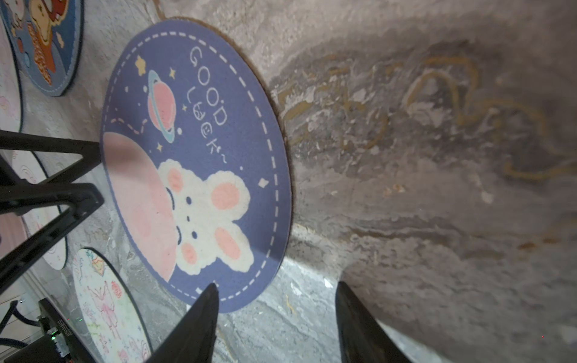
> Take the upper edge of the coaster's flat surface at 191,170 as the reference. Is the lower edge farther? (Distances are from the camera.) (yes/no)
yes
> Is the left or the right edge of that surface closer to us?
right
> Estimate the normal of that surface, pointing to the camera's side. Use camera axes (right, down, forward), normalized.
[-0.42, 0.21, -0.89]
